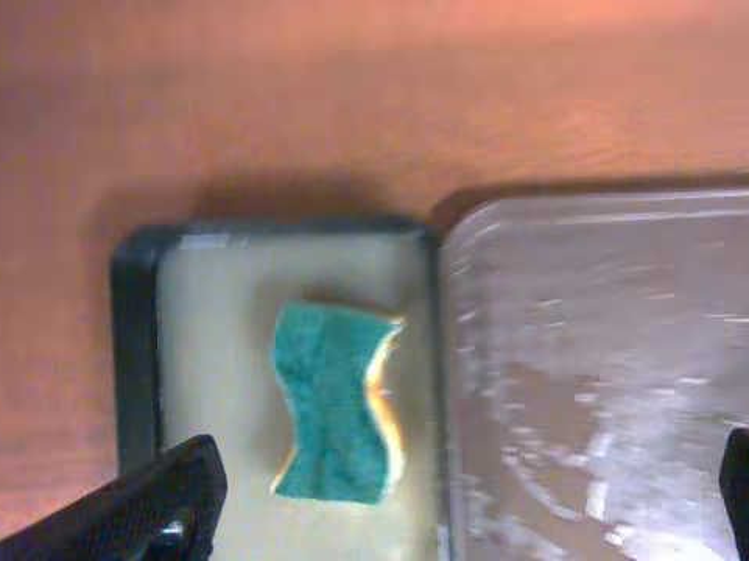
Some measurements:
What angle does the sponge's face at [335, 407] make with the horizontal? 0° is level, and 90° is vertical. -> 1°
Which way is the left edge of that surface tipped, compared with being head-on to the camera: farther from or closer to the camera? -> Farther
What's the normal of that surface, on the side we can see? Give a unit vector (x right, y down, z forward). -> (-0.14, -0.05, -0.99)
